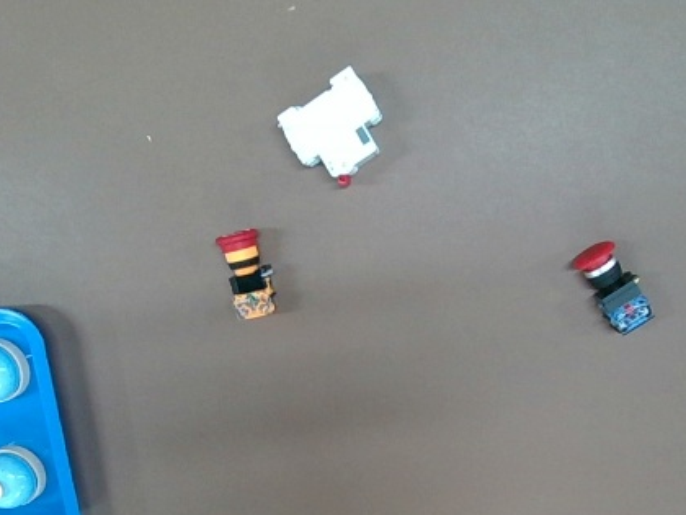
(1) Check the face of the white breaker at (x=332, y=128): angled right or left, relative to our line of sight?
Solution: left
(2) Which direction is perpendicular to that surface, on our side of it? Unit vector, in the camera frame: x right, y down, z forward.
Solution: (-0.14, 0.10, -0.98)
